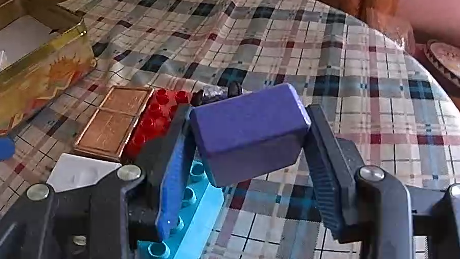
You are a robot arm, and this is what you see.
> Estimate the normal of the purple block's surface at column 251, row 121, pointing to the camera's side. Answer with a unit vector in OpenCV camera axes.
x=-0.08, y=-0.49, z=-0.87
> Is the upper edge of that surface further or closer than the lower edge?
further
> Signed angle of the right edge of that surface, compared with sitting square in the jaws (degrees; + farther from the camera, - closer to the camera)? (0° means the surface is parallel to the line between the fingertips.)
-2
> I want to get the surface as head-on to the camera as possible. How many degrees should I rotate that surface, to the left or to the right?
turn it to the right by 1°
